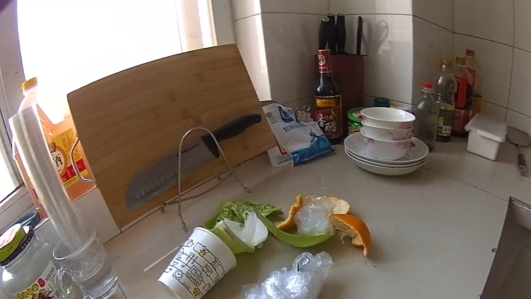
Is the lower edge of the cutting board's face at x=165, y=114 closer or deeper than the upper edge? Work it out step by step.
Normal (right, down, forward): x=0.56, y=-0.21, z=-0.80
Result: closer
